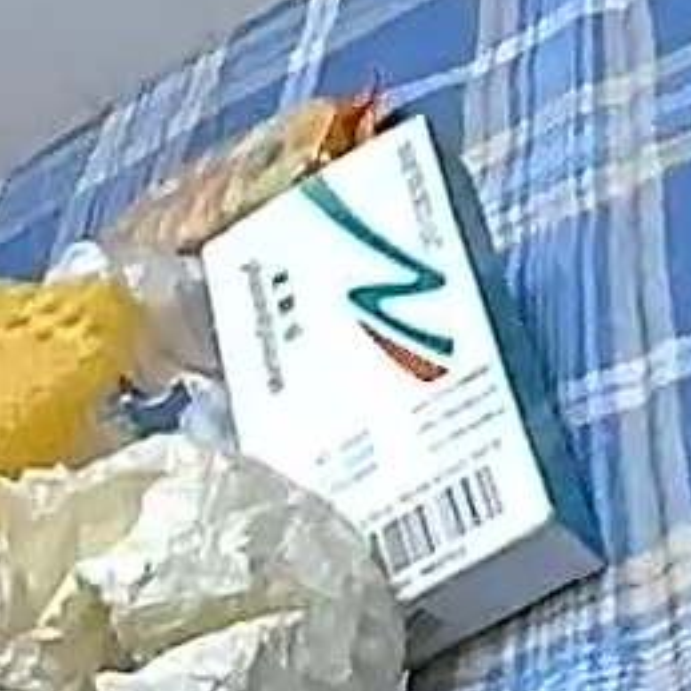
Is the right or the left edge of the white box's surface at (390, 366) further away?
the left edge

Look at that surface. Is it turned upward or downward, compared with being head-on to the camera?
upward

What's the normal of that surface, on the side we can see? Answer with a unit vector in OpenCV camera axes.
x=-0.52, y=-0.46, z=-0.72

